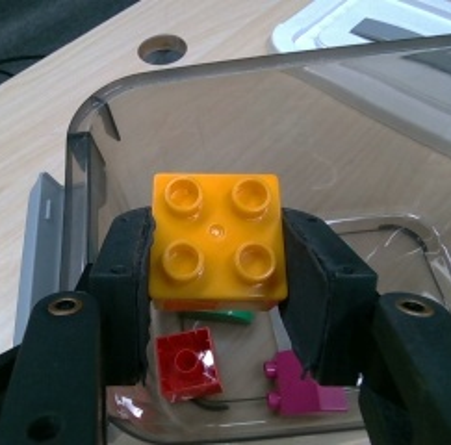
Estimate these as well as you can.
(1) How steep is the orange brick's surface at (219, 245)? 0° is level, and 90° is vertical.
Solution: 7 degrees
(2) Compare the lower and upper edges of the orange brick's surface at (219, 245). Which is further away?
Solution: Upper
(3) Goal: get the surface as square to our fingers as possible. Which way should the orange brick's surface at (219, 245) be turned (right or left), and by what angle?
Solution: Turn it 1 degree left
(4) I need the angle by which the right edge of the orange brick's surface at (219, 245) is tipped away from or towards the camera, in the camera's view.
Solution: 6 degrees away
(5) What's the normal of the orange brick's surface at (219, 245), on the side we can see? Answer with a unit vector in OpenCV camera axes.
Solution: [0.11, -0.46, -0.88]
